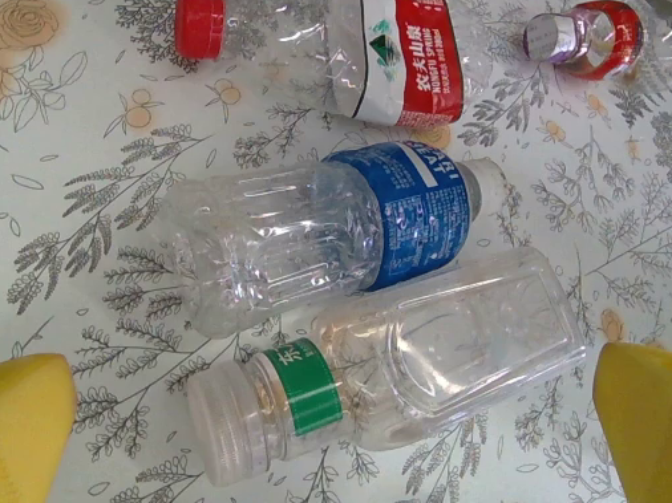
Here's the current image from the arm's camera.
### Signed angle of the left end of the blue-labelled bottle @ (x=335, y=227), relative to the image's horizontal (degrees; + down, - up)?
16

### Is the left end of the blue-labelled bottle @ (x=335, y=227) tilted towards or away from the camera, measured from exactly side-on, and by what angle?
28° towards the camera

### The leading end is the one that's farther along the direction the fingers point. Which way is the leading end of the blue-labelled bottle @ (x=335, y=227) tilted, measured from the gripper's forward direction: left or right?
Right

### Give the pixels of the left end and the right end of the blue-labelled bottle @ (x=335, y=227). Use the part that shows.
(x=166, y=274) and (x=504, y=179)

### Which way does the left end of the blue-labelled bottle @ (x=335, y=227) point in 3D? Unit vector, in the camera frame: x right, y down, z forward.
[-0.87, 0.26, -0.42]

